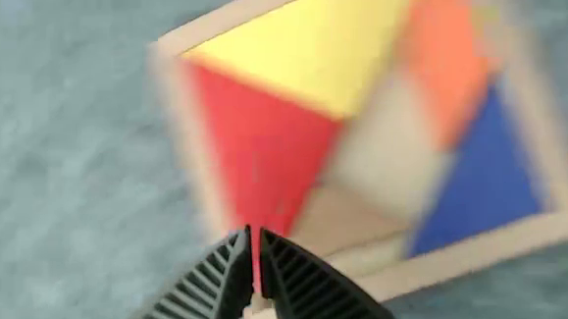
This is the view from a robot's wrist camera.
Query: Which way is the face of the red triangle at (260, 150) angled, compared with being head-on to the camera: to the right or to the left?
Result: left
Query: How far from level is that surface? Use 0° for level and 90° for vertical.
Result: 1 degree
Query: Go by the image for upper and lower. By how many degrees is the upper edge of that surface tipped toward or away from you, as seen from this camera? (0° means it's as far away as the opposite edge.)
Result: 7 degrees away
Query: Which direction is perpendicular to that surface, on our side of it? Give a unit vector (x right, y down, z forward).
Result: [-0.23, -0.10, -0.97]
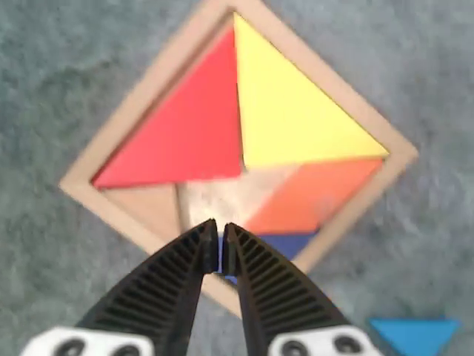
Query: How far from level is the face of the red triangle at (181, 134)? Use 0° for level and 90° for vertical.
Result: 1 degree
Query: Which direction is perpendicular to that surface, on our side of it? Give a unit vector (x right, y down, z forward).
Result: [0.03, 0.21, -0.98]
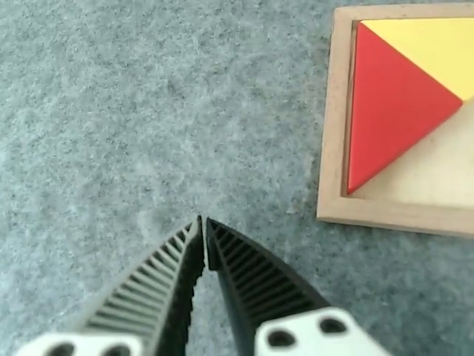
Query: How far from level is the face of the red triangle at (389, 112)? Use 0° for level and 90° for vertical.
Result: 1 degree
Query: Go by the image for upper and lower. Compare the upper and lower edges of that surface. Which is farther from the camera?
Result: upper
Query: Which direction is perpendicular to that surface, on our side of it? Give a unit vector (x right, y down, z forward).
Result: [-0.20, -0.32, -0.92]
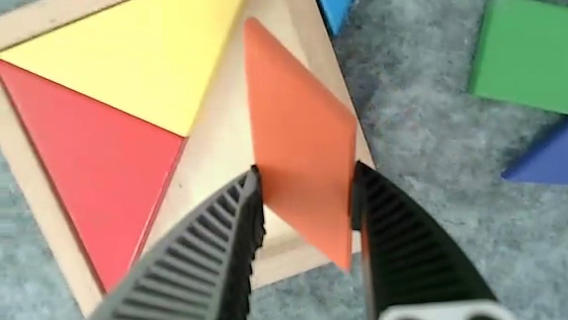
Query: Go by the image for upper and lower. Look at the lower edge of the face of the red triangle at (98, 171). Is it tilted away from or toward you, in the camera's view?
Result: away
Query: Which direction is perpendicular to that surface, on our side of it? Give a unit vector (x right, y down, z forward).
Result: [-0.12, 0.22, -0.97]
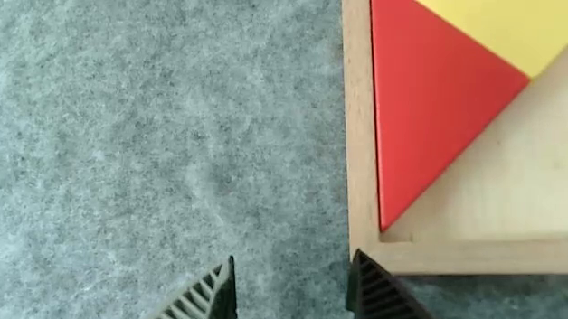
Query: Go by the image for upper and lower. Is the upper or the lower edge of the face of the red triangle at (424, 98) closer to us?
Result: lower
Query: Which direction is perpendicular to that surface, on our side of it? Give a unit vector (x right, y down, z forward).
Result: [-0.19, -0.32, -0.93]
